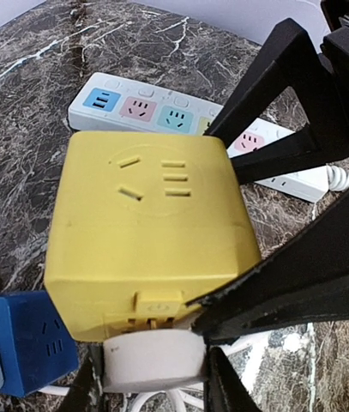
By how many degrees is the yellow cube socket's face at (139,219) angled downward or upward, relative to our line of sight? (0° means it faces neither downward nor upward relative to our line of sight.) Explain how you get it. Normal (right, down, forward): (0.16, -0.64, -0.76)
Result: 37° up
